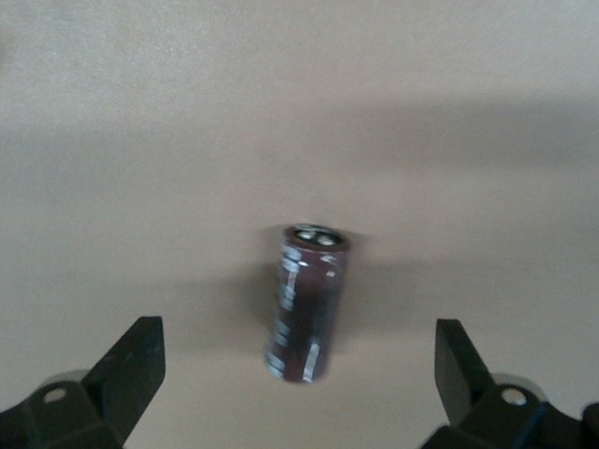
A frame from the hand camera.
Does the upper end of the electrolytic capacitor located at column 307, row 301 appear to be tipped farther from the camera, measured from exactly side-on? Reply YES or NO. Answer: NO
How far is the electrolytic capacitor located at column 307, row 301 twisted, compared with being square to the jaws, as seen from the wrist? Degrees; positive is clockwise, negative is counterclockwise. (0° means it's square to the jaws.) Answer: 8
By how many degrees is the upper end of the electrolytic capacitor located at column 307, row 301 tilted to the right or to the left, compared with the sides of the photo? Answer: 7° right.
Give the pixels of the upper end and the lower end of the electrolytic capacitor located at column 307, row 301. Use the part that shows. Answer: column 316, row 225 and column 297, row 383
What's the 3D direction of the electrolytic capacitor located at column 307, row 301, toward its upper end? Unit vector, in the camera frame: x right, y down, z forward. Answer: [0.11, -0.96, -0.24]
